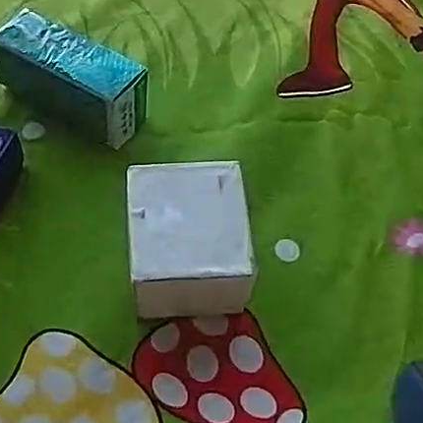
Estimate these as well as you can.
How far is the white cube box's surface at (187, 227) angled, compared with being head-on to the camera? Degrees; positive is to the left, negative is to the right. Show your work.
Normal (right, down, forward): [0.08, -0.49, -0.87]
Result: -3
